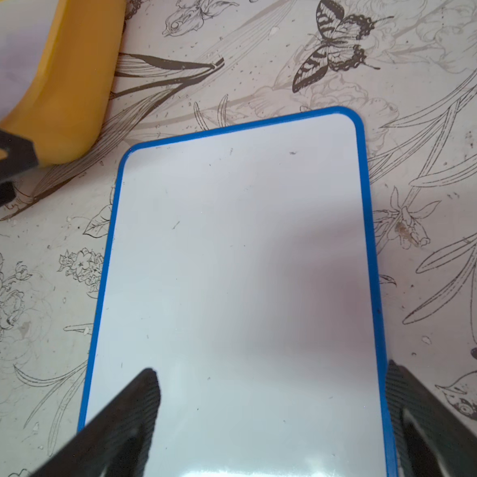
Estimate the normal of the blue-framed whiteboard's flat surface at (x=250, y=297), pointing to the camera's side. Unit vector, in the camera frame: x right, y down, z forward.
[-0.38, -0.24, -0.89]
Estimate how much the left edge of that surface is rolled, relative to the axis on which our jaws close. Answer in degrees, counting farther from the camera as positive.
15
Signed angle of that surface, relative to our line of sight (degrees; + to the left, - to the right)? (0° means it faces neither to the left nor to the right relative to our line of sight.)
20
